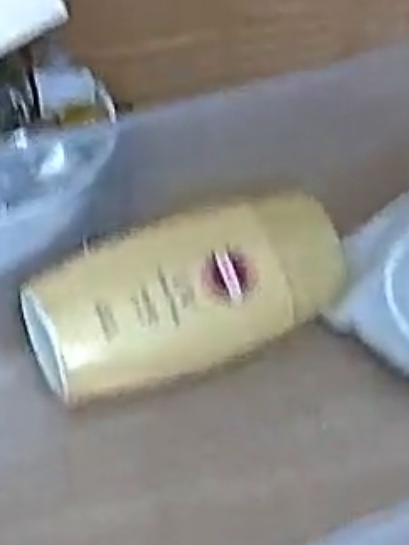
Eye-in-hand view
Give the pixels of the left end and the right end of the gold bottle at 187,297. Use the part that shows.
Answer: 33,353 and 342,242
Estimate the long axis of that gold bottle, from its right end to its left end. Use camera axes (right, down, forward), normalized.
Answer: (-0.87, 0.31, -0.39)
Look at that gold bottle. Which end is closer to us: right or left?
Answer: left
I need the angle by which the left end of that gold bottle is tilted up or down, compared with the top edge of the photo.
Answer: down by 20°
